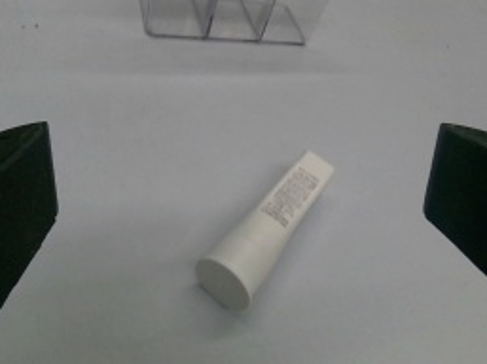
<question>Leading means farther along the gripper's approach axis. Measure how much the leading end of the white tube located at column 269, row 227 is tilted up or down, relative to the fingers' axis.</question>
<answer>Up by 17 degrees</answer>
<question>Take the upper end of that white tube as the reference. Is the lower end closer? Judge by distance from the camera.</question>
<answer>Yep</answer>
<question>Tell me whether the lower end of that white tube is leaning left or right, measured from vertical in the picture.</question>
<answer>Left</answer>
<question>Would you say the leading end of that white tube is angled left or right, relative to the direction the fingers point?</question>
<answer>Right</answer>
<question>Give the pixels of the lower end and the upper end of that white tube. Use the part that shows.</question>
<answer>column 214, row 298 and column 322, row 158</answer>
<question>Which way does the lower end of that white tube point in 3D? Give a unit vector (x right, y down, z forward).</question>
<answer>(-0.52, 0.55, -0.66)</answer>
